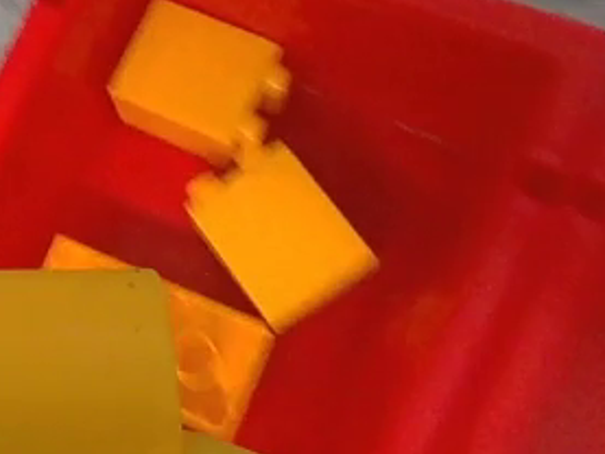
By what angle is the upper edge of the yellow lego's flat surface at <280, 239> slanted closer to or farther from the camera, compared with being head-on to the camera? 8° farther from the camera
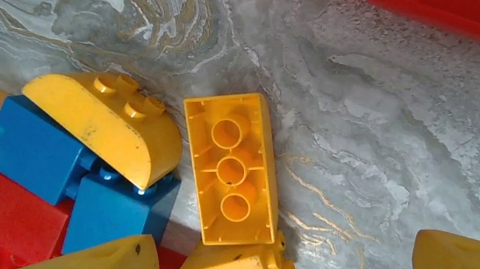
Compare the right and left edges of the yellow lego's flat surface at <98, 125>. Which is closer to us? the right edge
